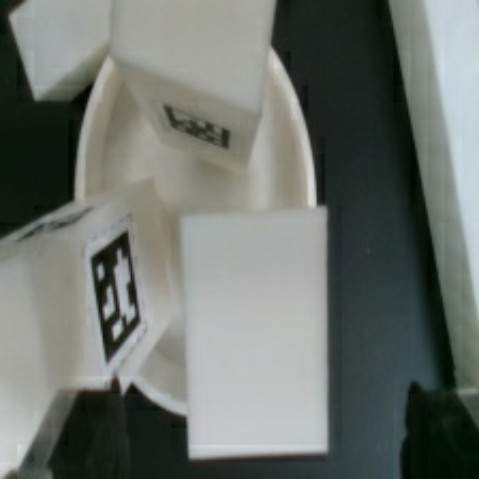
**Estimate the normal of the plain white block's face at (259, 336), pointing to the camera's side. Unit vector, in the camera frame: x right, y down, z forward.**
(-0.02, 0.20, -0.98)

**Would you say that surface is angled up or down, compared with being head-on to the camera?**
Down

